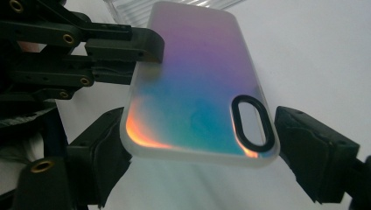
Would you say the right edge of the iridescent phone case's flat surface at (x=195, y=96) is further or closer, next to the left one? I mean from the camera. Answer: Further
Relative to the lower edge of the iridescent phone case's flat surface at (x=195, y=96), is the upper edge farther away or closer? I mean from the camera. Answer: Farther away
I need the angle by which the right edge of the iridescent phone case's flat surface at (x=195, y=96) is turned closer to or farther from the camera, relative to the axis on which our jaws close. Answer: Farther from the camera by 4°
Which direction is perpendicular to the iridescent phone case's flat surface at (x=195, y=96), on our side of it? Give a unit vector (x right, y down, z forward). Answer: x=0.08, y=-0.62, z=-0.78
